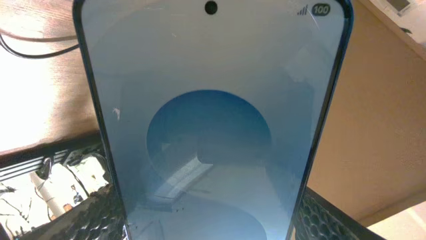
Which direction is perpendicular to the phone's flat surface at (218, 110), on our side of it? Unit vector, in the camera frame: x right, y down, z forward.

[-0.01, 0.42, -0.91]

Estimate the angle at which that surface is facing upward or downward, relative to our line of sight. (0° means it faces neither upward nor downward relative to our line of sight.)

Down by 23°

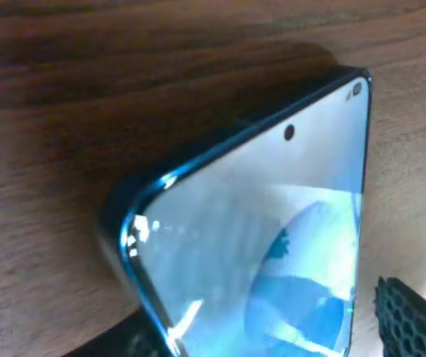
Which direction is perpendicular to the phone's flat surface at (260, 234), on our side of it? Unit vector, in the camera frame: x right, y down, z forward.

[0.49, 0.36, -0.79]

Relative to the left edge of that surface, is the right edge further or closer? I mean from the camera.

Further

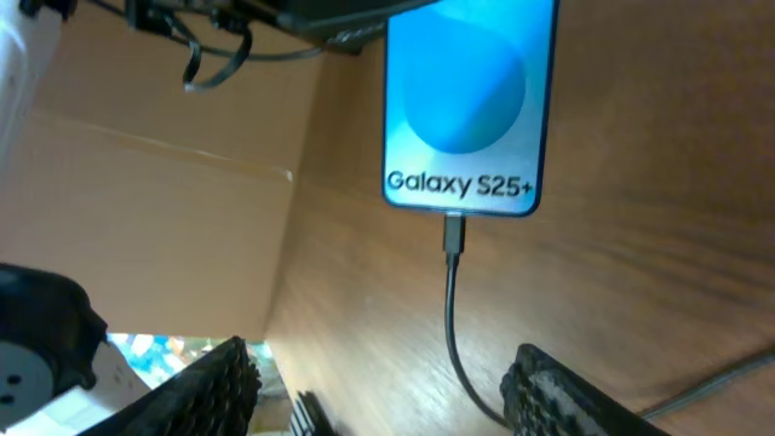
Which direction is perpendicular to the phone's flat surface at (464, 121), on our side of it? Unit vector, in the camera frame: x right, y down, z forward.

[-0.33, 0.16, -0.93]

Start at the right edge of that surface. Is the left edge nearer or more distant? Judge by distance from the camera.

More distant

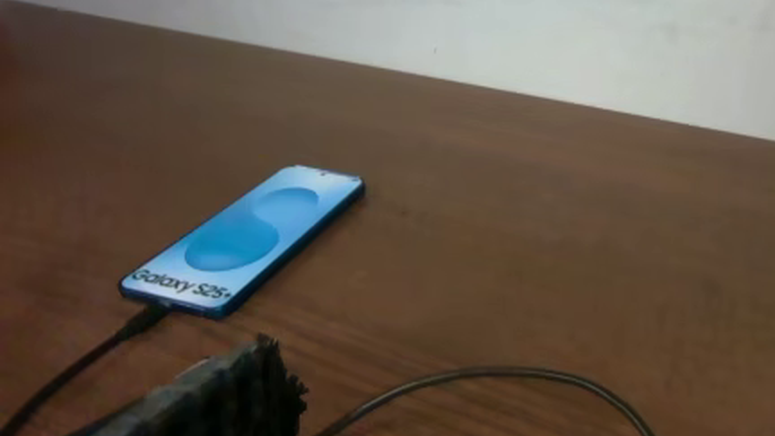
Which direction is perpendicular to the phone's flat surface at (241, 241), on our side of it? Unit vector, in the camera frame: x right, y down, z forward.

[-0.10, -0.83, -0.55]

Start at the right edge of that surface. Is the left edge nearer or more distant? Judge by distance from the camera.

More distant

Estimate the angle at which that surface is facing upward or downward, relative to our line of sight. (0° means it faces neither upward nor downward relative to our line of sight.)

Up by 56°

